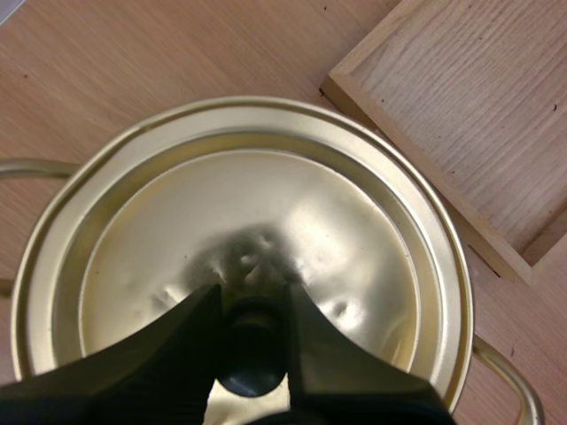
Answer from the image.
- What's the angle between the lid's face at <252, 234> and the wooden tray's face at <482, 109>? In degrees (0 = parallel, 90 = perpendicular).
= 2°
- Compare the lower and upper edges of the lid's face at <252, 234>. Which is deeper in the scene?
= Lower
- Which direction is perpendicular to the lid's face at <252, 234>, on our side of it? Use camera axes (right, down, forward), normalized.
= x=0.04, y=0.09, z=-1.00
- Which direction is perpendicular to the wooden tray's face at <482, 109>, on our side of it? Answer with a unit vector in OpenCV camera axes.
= x=0.05, y=0.06, z=-1.00
